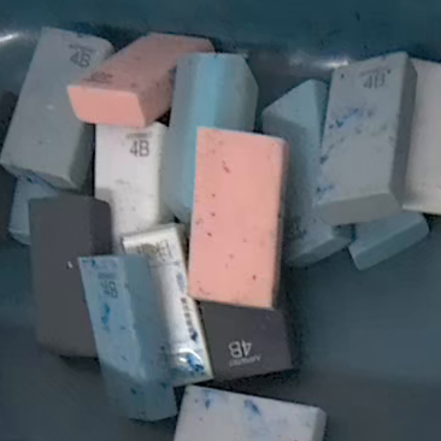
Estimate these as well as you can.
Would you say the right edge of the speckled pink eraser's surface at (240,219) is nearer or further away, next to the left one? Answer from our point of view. nearer
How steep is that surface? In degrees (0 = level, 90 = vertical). 19 deg
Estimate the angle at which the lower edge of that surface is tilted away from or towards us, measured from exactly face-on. towards by 10 deg
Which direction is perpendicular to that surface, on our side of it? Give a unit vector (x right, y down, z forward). [-0.27, -0.17, -0.95]
